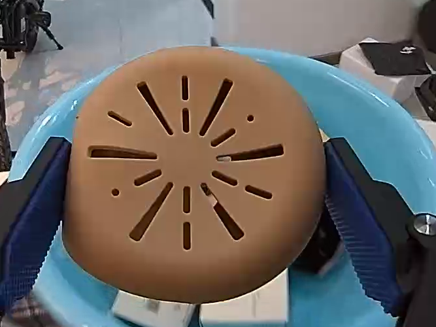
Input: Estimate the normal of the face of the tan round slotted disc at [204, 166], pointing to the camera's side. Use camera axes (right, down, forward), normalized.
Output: x=0.04, y=-0.35, z=-0.94
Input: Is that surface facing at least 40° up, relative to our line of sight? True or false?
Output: false
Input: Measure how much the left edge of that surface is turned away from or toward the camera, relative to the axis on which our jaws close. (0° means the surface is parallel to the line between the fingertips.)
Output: 1° away from the camera
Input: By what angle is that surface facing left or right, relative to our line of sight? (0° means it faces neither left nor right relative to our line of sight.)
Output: 1° right
